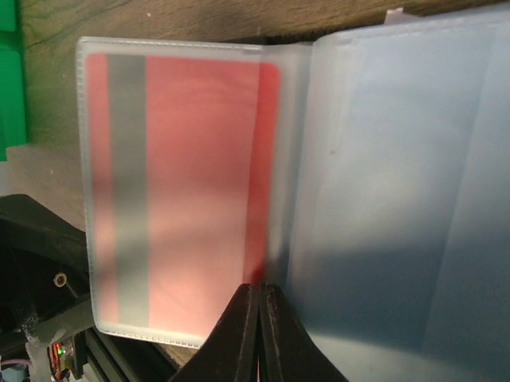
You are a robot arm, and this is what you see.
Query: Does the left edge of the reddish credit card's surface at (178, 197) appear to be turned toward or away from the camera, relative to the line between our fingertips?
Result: away from the camera
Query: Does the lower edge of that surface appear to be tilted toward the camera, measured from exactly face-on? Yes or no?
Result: no
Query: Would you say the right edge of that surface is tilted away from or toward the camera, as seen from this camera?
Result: toward the camera
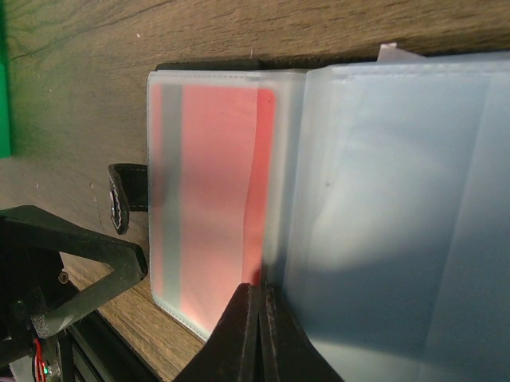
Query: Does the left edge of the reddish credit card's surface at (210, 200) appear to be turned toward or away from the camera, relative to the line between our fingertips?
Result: away from the camera
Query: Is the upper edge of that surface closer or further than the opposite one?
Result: closer
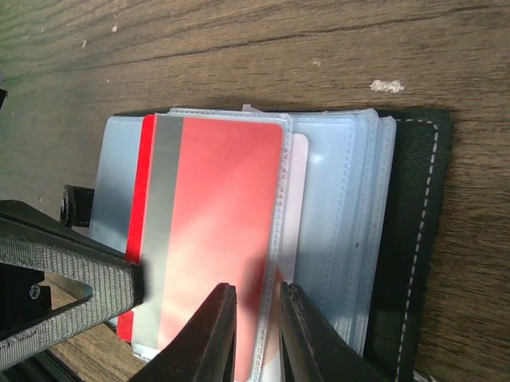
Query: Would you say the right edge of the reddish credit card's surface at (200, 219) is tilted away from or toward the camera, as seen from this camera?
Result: toward the camera
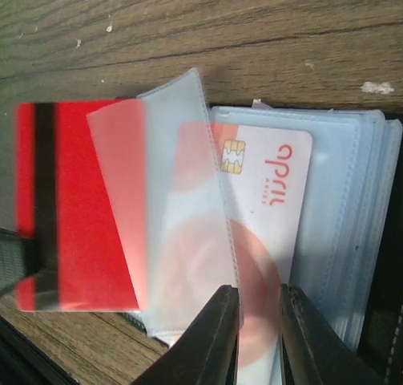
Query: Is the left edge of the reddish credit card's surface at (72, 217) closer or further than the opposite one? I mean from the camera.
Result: further
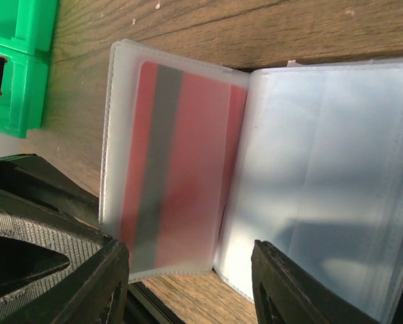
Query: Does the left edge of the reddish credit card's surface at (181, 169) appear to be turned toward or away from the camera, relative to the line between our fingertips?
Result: toward the camera
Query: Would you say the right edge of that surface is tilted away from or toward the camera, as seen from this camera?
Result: away from the camera
